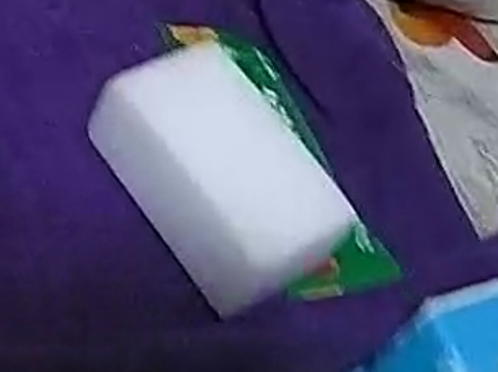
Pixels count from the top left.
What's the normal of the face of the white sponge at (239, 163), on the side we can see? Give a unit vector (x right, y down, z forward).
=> x=0.40, y=-0.54, z=-0.74
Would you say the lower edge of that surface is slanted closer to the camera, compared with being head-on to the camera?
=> yes
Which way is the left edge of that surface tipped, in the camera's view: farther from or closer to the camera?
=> closer to the camera
